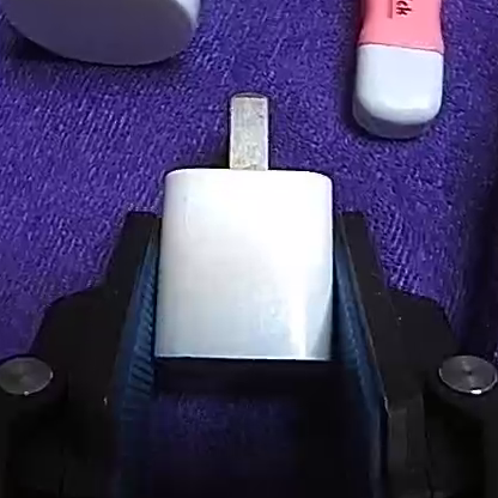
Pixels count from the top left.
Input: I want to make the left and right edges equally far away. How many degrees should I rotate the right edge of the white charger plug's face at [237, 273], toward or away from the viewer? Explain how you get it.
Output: Normal (right, down, forward): (-0.05, -0.24, -0.97)
Result: turn it 4 deg away from the viewer
